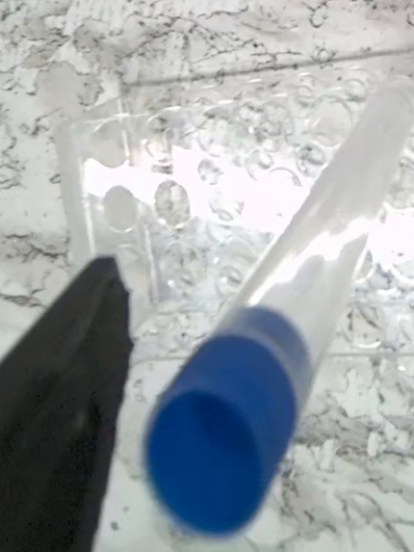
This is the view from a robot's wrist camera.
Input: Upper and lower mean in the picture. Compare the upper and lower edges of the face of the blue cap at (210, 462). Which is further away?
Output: lower
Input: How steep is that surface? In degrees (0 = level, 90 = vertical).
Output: 4°
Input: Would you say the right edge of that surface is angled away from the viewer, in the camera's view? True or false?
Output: false
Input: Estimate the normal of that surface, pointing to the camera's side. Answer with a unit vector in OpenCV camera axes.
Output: [-0.41, 0.39, -0.82]
